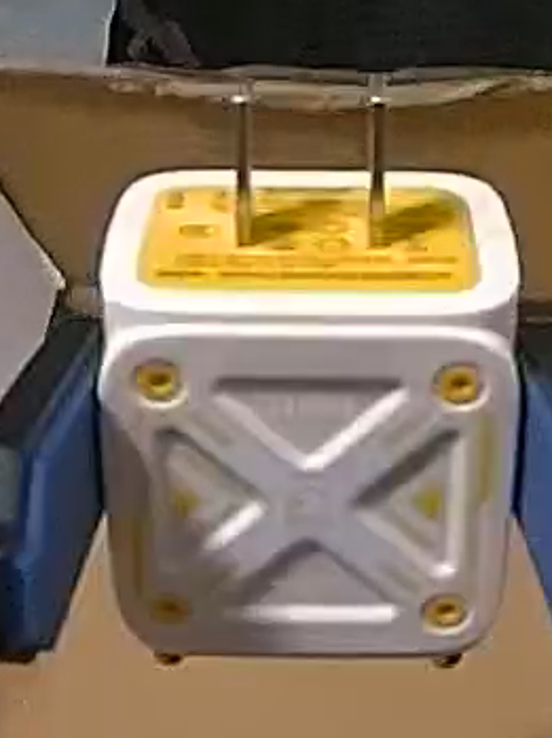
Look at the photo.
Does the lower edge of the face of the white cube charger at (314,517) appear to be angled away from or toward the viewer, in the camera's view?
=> Away
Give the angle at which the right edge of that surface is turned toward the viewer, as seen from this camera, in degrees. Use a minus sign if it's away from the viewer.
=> 1
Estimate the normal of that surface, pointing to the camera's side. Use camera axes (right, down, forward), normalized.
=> (-0.04, 0.45, -0.89)
